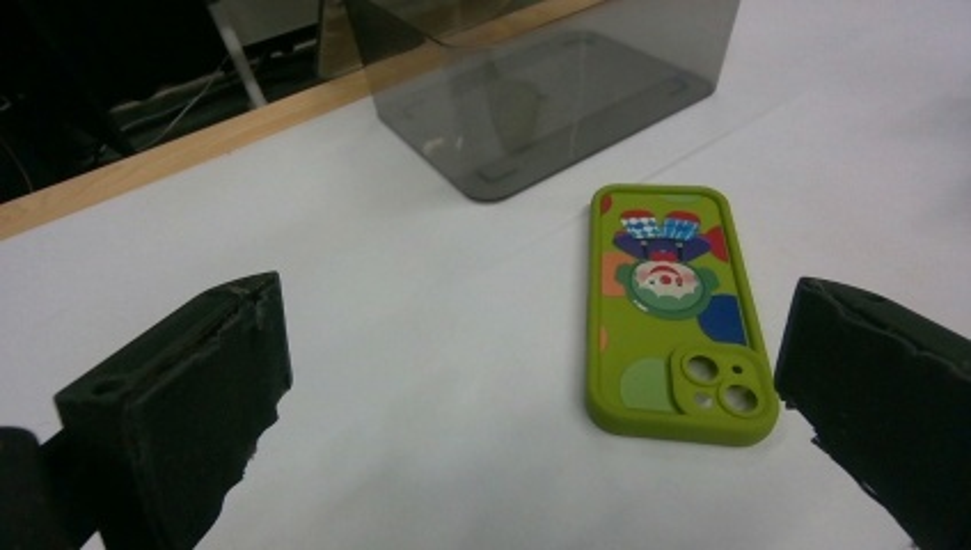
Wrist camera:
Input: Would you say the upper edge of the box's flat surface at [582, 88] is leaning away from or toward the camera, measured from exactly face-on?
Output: Toward.
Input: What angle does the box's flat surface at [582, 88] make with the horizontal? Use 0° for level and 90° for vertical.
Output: 90°.
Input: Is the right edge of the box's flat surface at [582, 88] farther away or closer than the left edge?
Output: Farther away.
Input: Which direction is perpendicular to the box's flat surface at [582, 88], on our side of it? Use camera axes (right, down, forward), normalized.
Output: [0.56, 0.58, -0.60]
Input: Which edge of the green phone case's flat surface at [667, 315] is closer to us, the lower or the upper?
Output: Lower.
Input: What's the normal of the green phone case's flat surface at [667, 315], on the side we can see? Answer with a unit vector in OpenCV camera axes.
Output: [-0.10, -0.68, -0.73]
